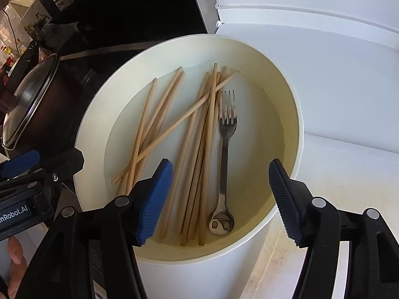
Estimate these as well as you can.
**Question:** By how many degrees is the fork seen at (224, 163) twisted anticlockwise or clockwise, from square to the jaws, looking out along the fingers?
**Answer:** 6° clockwise

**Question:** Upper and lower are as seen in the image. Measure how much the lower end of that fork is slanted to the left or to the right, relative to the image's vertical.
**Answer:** 4° to the left

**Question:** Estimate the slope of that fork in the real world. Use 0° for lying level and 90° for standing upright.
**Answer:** 1°

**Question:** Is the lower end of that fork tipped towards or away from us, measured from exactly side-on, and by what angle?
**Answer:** 18° towards us

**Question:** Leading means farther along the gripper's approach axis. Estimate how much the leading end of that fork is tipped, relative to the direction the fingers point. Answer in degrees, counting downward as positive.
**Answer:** -47

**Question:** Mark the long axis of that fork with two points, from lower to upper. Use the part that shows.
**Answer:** (219, 235) and (229, 90)

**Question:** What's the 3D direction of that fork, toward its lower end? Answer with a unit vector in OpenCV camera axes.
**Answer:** (-0.12, 0.94, -0.32)

